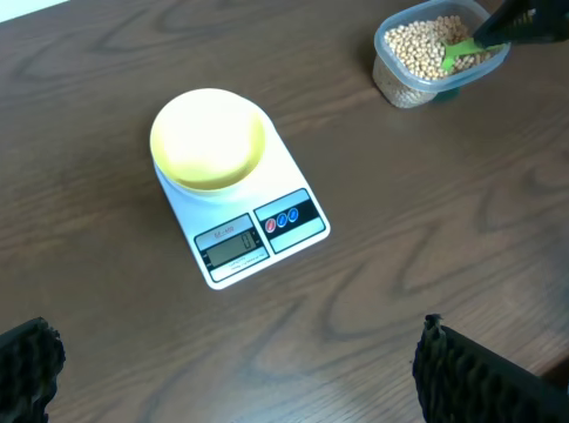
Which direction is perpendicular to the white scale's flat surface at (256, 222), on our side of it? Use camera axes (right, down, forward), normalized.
[0.20, -0.27, -0.94]

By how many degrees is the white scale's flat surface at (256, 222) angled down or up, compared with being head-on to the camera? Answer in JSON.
{"direction": "up", "degrees": 14}

